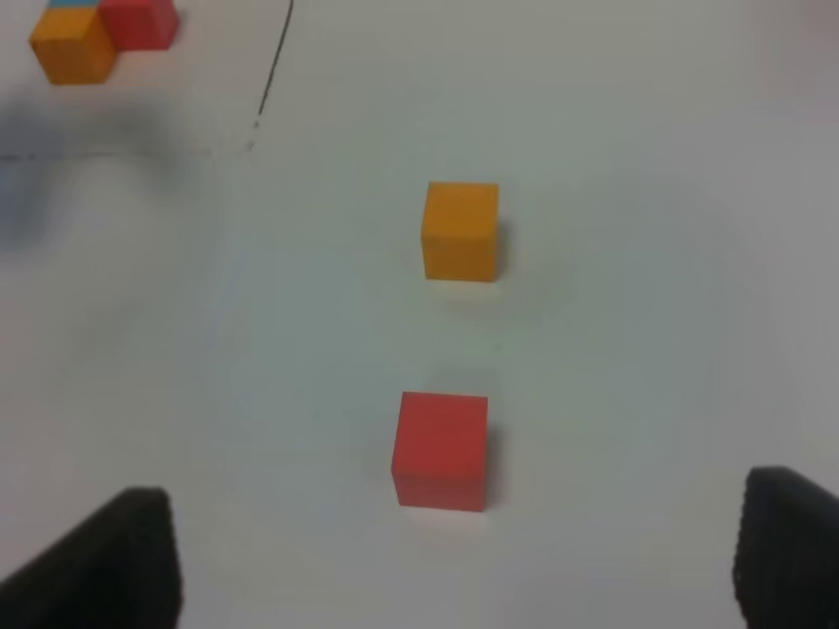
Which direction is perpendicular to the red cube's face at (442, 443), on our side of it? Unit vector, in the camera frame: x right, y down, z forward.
[-0.07, -0.55, -0.84]
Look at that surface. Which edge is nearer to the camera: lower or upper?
lower
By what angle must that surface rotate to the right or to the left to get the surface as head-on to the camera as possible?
turn it right by 3 degrees
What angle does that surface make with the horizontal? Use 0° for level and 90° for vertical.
4 degrees
